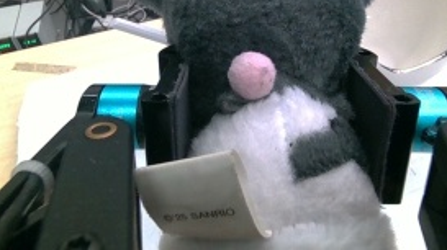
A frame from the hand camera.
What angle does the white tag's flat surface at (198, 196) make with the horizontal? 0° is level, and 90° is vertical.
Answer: 67°
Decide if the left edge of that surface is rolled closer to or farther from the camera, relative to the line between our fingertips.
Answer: farther
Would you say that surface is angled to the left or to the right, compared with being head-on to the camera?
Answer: left
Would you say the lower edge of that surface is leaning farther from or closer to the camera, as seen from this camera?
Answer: farther
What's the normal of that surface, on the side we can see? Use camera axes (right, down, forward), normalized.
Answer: (-0.22, 0.48, -0.85)
